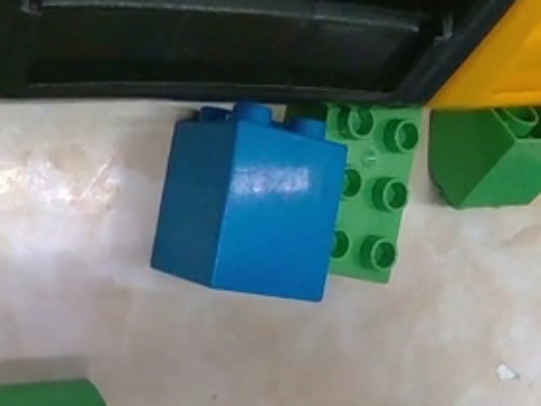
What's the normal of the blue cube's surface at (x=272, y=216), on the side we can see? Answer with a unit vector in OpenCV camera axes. [0.55, 0.07, -0.84]
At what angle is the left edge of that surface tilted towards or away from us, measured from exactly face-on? Towards us by 33°.
